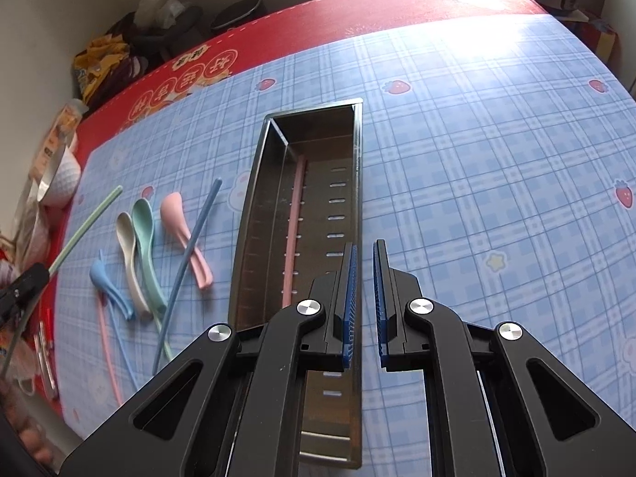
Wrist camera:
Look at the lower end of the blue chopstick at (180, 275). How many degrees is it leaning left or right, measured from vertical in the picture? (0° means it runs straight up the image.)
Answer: 19° left.
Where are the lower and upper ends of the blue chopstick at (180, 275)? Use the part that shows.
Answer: (153, 375) and (220, 178)
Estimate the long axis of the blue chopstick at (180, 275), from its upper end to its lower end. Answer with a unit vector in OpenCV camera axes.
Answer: (-0.34, 0.93, -0.14)
